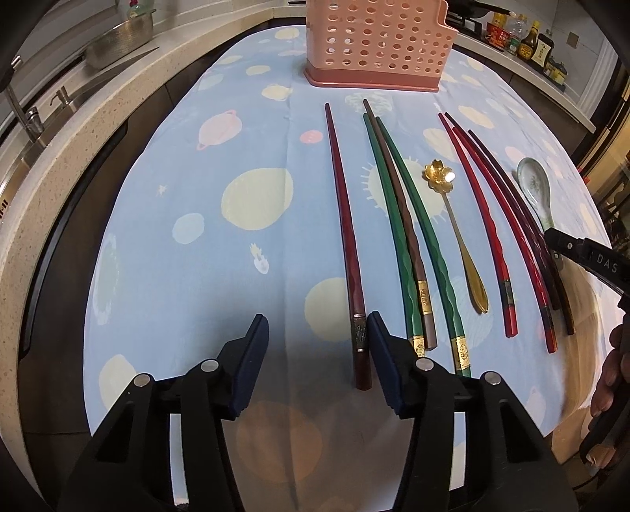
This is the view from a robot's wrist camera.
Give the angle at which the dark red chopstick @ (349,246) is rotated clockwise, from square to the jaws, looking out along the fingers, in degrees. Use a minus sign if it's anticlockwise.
-4
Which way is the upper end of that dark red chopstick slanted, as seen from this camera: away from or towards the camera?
away
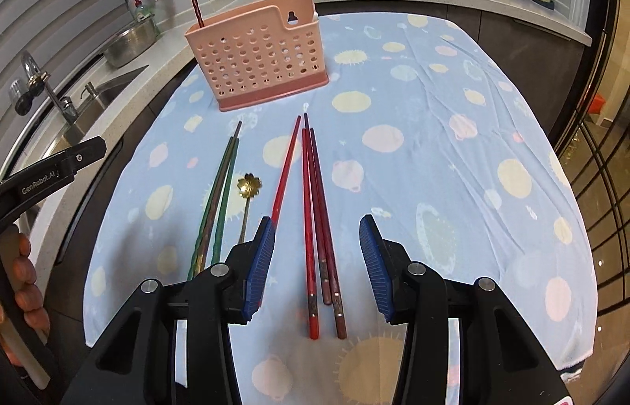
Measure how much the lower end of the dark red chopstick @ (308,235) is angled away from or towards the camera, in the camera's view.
towards by 28°
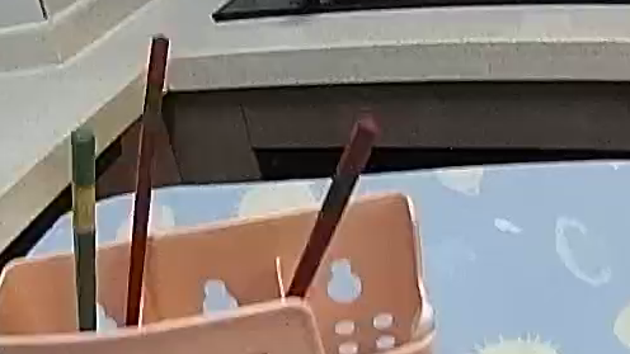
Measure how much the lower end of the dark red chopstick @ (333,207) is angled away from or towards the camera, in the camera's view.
away by 33°
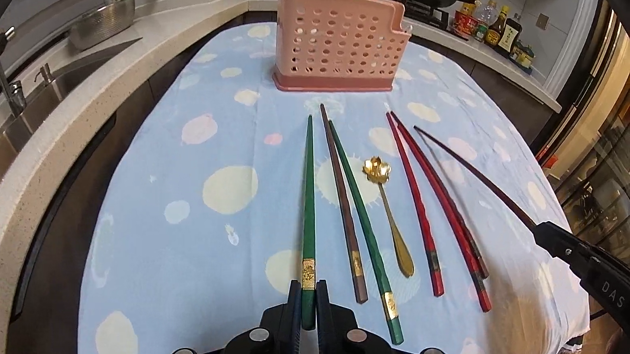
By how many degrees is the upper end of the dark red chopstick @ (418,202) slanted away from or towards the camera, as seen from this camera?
away by 38°
